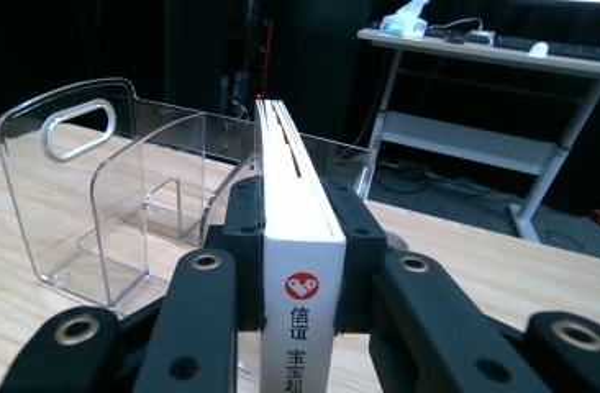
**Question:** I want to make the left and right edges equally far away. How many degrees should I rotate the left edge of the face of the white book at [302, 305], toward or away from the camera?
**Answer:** Turn it 7° away from the camera

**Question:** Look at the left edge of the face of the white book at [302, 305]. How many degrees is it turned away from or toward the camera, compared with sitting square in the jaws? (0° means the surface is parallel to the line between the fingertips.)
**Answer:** 0°

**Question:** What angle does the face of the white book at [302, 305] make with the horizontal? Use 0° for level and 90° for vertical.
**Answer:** 82°

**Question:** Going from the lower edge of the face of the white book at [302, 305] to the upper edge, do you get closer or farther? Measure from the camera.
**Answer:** Closer

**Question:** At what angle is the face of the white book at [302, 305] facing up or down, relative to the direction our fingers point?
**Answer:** 5° down

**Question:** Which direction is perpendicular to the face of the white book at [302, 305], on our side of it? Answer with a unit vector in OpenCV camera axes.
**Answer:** [0.10, 0.39, -0.91]

